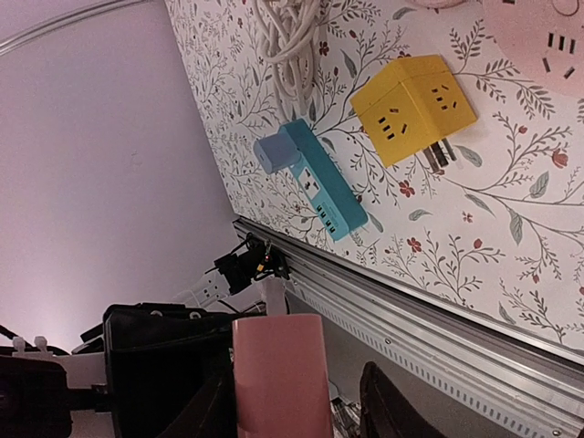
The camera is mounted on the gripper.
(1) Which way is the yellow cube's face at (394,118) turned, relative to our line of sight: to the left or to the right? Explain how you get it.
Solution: Normal (right, down, forward): [-0.82, 0.41, -0.40]
Result: Left
